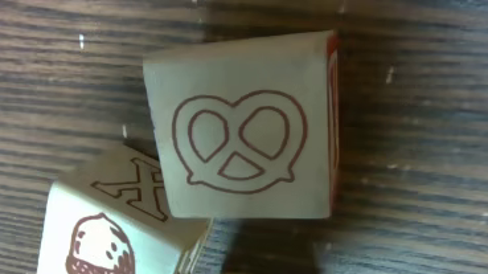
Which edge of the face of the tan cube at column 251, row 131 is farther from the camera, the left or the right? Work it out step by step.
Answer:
Normal (right, down, forward): x=-0.24, y=0.23, z=-0.94
Result: Left
